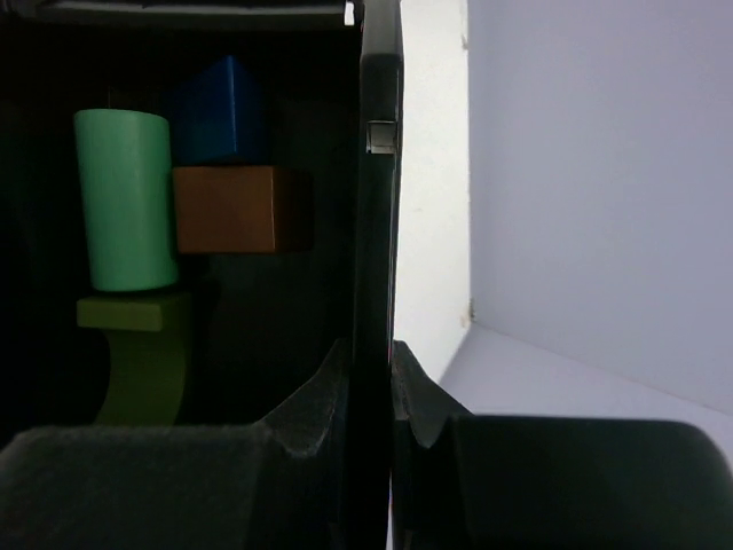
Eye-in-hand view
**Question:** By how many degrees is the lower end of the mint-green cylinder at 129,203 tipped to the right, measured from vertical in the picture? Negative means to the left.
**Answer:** 5

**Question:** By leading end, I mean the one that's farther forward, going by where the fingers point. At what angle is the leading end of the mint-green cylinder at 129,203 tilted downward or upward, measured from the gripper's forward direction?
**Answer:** Upward by 50°.

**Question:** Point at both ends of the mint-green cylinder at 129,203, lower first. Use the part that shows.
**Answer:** 136,290 and 122,110

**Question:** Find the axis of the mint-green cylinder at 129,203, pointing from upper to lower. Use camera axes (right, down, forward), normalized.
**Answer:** [-0.01, 0.99, 0.16]

